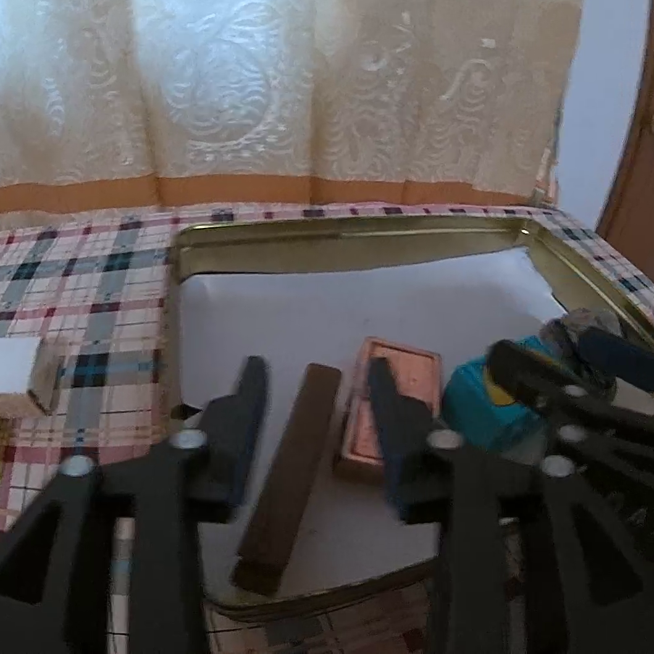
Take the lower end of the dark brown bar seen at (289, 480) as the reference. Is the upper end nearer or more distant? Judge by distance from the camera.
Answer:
More distant.
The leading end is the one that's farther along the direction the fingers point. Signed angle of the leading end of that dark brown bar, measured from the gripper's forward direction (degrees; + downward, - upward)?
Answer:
-16
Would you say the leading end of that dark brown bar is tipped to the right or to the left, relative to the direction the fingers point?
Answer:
Right.
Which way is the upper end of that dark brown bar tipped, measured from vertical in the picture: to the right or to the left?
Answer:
Right.
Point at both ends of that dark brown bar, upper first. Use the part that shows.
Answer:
(327, 366) and (248, 590)
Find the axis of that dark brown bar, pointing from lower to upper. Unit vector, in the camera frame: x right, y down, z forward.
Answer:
(0.22, -0.61, 0.76)
